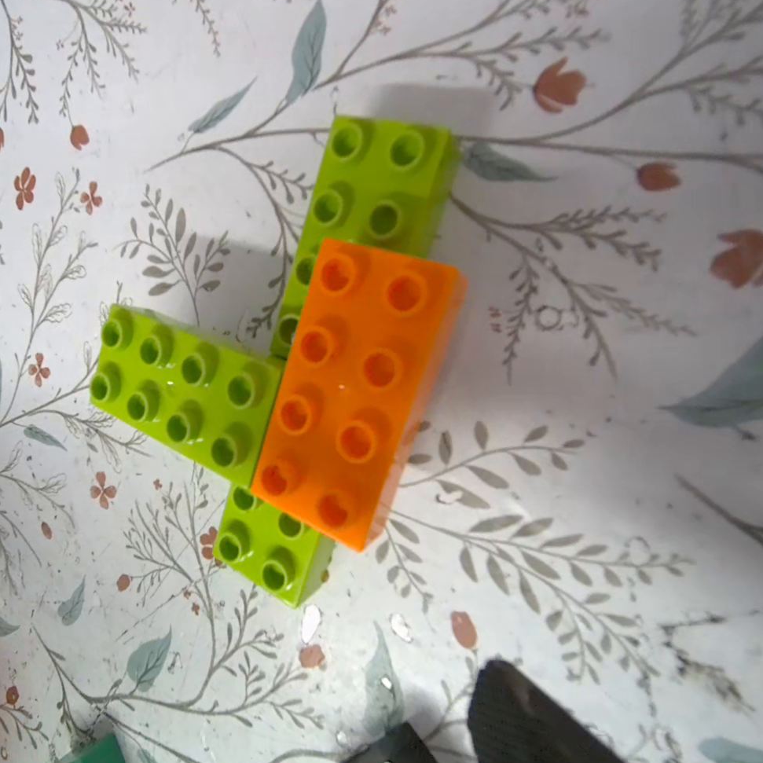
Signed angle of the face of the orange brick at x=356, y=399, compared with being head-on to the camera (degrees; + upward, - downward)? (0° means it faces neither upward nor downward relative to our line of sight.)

-2

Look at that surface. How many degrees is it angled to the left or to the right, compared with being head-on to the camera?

left by 17°

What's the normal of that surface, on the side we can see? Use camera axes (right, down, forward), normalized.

x=-0.25, y=0.00, z=-0.97

